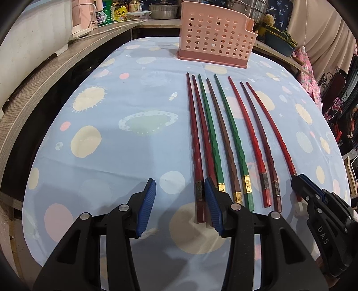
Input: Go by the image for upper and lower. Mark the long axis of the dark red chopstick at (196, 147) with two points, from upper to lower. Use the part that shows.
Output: (187, 72) and (201, 222)
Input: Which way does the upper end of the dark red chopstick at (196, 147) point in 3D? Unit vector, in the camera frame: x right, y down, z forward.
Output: (-0.02, -0.85, 0.52)
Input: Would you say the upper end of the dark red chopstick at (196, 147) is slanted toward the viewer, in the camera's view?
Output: no
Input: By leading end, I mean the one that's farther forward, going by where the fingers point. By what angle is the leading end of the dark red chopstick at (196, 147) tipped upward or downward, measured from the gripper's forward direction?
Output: upward by 43 deg
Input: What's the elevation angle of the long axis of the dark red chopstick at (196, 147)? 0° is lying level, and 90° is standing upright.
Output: 0 deg
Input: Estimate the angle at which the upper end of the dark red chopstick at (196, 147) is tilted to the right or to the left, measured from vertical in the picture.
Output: to the left by 5 deg
